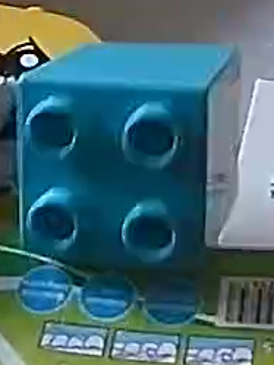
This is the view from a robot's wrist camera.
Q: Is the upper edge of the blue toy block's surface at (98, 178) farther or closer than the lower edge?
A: closer
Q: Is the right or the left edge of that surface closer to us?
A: the right edge
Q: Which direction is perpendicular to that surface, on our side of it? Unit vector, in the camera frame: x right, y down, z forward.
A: x=-0.20, y=0.45, z=-0.87
